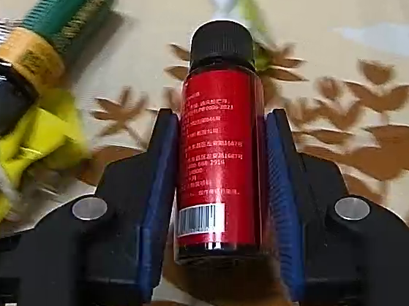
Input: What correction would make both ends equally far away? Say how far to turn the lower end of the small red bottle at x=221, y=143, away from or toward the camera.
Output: Turn it 29 degrees away from the camera
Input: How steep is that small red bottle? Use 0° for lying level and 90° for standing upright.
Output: 1 degree
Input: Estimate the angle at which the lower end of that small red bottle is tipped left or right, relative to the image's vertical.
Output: 0 degrees
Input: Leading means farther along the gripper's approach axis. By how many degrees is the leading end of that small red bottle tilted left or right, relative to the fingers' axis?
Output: 0 degrees
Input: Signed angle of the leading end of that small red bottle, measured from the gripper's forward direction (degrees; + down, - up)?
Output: -31
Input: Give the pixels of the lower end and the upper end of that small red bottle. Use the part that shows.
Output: x=221, y=264 and x=221, y=20
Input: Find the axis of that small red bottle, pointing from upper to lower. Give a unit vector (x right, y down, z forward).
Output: x=-0.02, y=0.90, z=-0.44
